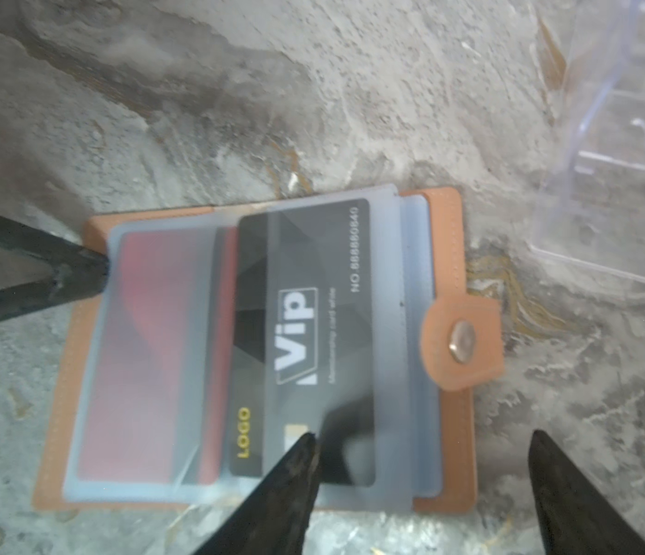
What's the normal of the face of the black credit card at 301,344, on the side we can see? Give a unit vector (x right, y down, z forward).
[-0.46, -0.15, -0.87]
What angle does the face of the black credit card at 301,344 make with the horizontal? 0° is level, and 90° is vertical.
5 degrees
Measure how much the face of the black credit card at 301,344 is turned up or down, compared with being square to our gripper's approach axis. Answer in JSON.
{"direction": "up", "degrees": 36}
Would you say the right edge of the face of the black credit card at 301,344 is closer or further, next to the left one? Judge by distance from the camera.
closer
